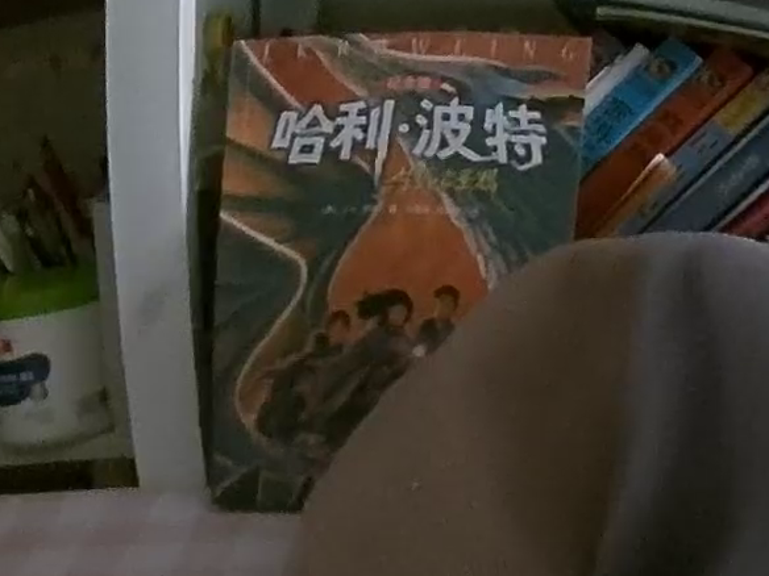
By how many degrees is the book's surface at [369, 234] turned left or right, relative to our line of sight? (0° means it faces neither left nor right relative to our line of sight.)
Left by 18°
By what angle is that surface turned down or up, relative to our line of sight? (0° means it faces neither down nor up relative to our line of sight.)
Up by 5°
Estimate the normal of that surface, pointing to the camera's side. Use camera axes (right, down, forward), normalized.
(-0.29, -0.04, -0.96)
